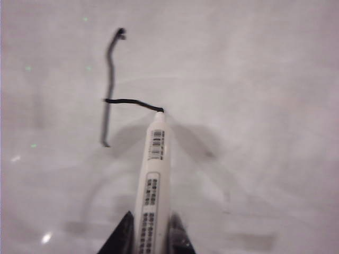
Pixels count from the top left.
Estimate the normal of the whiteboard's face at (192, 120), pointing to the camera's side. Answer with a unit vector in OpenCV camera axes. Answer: [-0.10, 0.40, -0.91]
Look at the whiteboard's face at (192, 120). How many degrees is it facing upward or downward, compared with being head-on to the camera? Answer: down by 22 degrees
